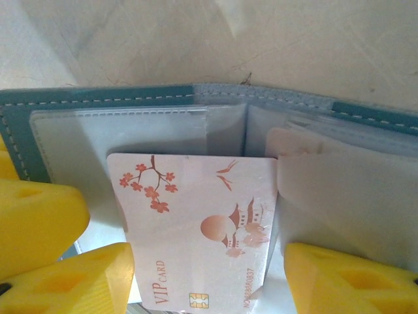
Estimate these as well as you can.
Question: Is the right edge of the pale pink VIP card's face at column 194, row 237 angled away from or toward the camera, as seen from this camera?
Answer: toward

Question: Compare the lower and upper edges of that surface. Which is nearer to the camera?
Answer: upper

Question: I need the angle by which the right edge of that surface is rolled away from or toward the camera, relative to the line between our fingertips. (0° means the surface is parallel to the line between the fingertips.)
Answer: toward by 7°

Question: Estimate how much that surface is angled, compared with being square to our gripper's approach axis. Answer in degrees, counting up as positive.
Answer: -1

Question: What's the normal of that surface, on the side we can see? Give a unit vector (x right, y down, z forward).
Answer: x=-0.11, y=0.46, z=-0.88

